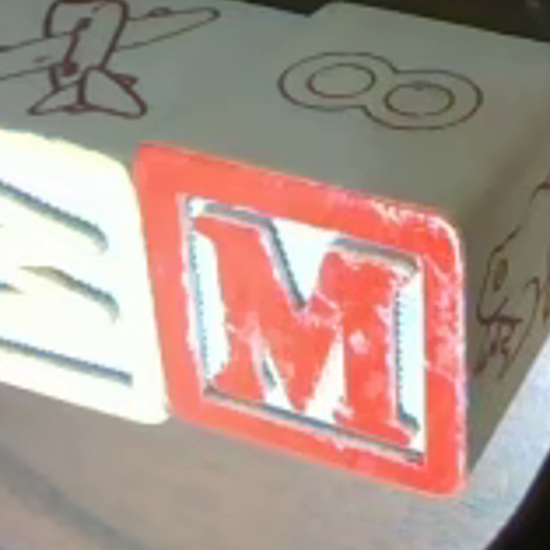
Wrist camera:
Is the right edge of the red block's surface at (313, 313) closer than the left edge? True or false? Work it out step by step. Normal (right, down, forward): (-0.52, 0.52, -0.68)
Result: True.
